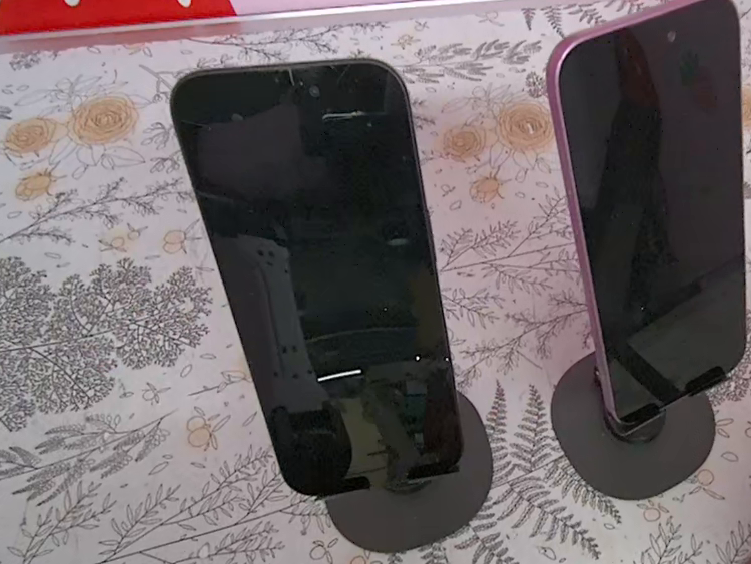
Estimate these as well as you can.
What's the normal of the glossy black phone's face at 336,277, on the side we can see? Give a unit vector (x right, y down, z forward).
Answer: [-0.08, 0.32, -0.94]
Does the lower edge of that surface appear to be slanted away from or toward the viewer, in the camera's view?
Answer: away
